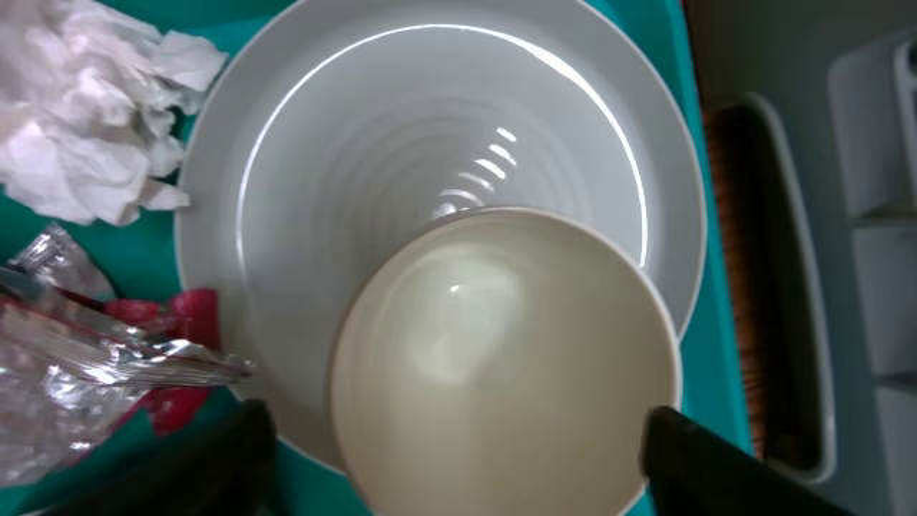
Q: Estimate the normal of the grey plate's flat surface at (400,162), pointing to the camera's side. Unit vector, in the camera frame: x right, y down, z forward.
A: (0.10, 0.04, -0.99)
